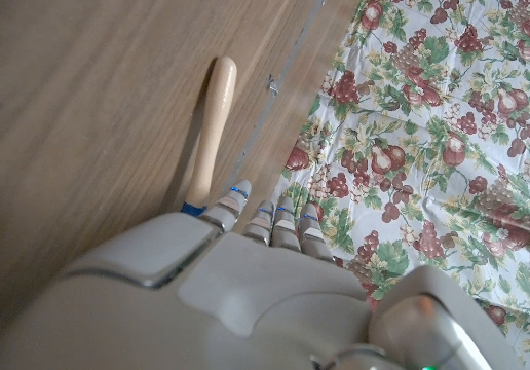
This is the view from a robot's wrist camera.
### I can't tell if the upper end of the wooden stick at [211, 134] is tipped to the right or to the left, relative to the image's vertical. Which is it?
Right.

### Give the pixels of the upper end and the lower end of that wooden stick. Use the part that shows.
[227, 56] and [195, 207]

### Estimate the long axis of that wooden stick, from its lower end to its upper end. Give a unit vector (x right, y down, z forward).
[0.24, -0.96, -0.12]

